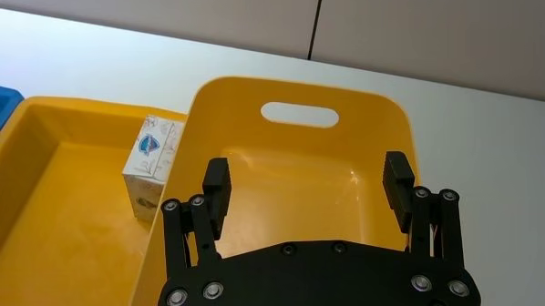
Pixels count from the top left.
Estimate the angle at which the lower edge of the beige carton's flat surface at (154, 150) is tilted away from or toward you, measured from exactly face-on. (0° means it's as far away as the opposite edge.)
28 deg toward me
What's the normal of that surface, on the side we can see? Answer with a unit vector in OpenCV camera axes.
x=0.18, y=-0.47, z=-0.87
